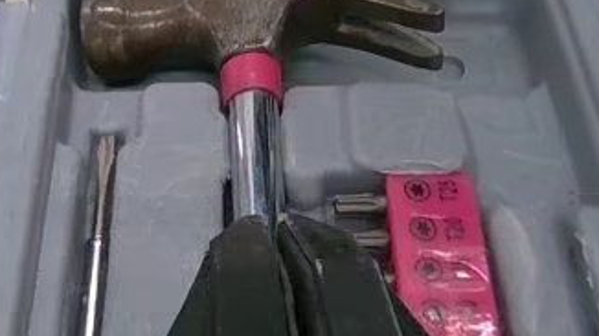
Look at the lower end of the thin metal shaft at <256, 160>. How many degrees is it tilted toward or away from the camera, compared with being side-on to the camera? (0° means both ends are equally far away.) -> Toward the camera by 37°
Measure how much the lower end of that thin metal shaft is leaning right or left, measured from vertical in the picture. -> Right by 3°
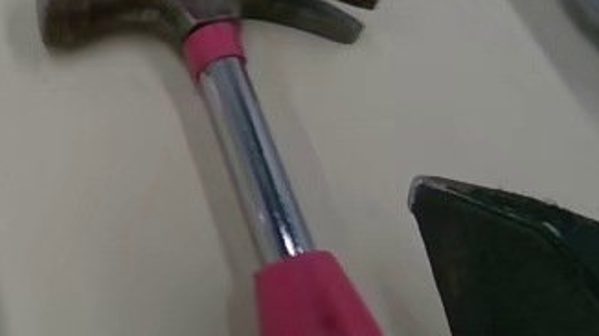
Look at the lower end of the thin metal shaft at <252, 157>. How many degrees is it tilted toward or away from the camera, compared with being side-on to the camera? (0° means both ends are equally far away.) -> Toward the camera by 22°
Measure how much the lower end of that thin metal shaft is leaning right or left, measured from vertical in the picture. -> Right by 19°
